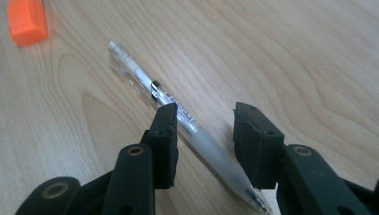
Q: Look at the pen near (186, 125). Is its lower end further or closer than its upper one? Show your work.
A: Ends: lower (270, 212); upper (107, 43)
Axis, upper to lower (right, down, forward): [0.67, 0.65, -0.35]
Result: Closer
